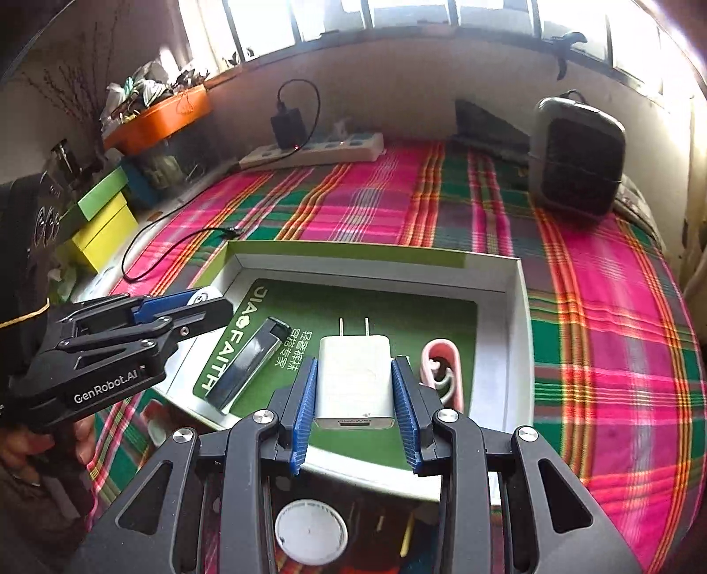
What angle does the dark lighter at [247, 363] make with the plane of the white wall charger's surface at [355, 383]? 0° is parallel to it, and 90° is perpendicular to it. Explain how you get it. Ends: lower [213, 407]; upper [283, 320]
Axis, upper to lower (right, down, forward): (-0.54, 0.70, -0.47)
Other normal: (-0.01, -0.63, -0.78)
Result: 4 degrees
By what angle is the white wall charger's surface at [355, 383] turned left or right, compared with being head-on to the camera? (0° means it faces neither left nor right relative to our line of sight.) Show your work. Normal (right, down, forward): (-0.01, -0.63, -0.78)
Result: left by 1 degree
